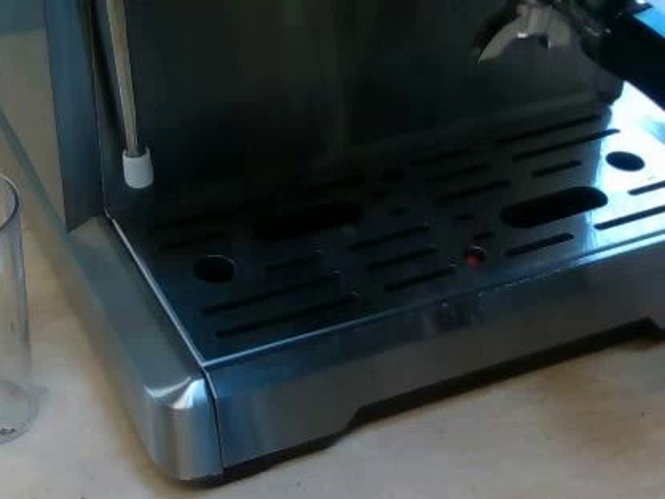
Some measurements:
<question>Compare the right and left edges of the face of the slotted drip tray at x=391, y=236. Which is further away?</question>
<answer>Right.</answer>
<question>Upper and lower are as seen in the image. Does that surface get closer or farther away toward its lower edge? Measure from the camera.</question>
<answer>Closer.</answer>
